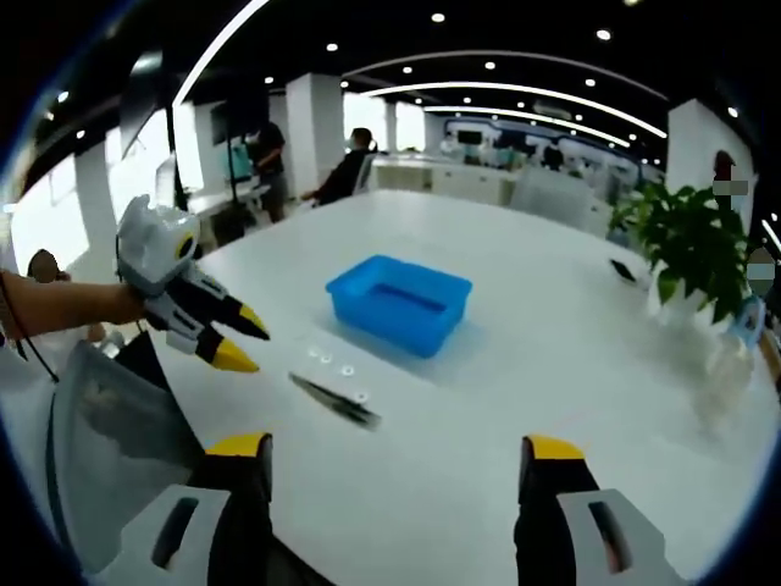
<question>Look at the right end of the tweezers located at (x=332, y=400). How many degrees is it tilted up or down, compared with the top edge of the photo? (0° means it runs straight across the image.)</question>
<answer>down by 30 degrees</answer>
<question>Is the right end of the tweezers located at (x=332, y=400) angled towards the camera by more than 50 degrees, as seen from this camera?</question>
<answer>no</answer>
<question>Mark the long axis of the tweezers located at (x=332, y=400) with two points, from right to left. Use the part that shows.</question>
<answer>(x=378, y=425) and (x=288, y=374)</answer>
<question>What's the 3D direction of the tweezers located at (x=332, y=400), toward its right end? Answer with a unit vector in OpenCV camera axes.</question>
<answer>x=0.87, y=0.25, z=-0.43</answer>
